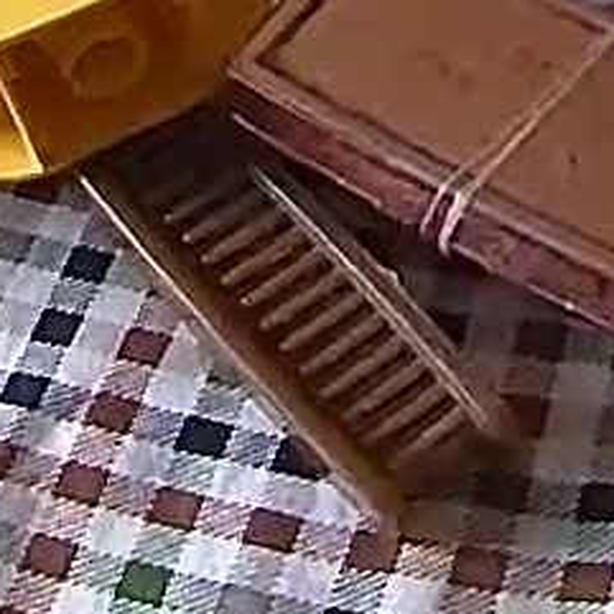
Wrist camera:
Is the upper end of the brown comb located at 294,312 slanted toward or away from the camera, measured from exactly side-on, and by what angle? Away by 28°.
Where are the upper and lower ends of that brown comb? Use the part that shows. 134,128 and 464,486
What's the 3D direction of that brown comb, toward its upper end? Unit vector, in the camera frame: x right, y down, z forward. x=-0.58, y=-0.68, z=0.45
